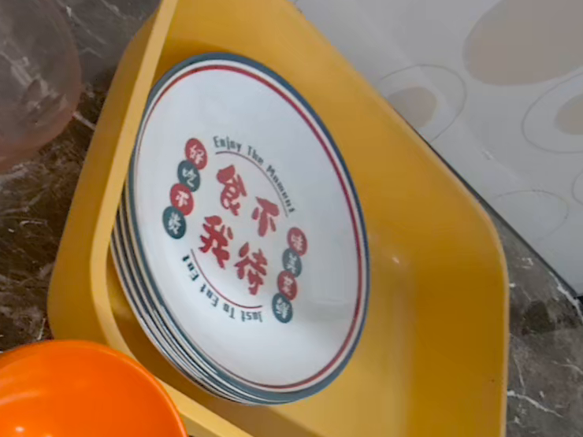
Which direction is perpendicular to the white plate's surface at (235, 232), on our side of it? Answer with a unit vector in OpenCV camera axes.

x=0.78, y=-0.30, z=-0.55

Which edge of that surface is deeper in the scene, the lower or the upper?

The upper edge.

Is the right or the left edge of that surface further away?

The right edge.

